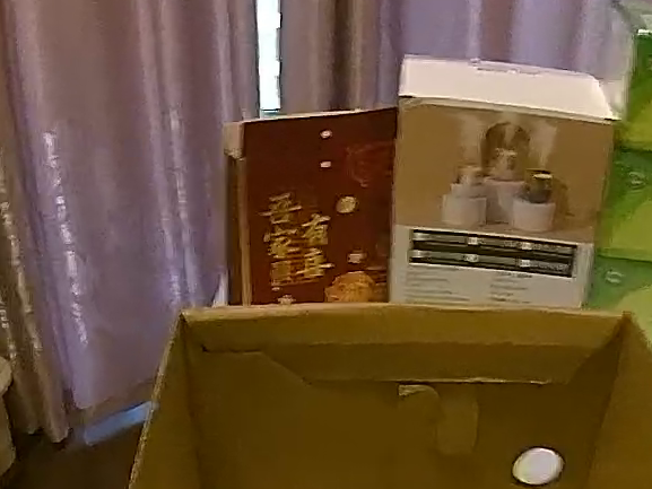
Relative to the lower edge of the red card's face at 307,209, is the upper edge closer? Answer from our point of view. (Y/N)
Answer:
Y
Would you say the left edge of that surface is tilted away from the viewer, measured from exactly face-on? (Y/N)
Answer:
N
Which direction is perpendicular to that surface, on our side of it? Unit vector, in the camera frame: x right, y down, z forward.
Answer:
[0.26, 0.44, -0.86]
